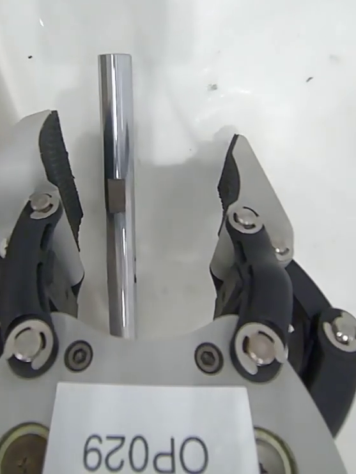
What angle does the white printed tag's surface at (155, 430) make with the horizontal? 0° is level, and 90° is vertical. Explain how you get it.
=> Normal (right, down, forward): (0.10, -0.59, -0.80)
Up: (-0.01, 0.45, -0.89)
Result: 64 deg
